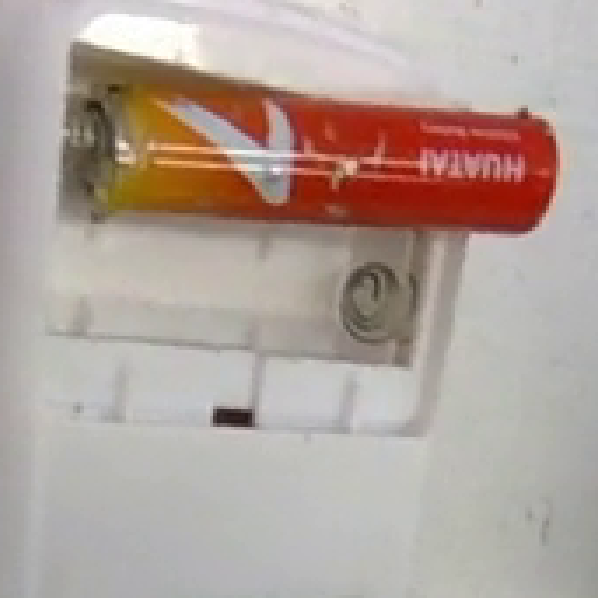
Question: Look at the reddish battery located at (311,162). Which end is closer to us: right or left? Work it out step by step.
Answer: Ends: right (555,184); left (71,142)
Axis, left to right (right, down, forward): (0.85, 0.05, 0.52)
Result: left

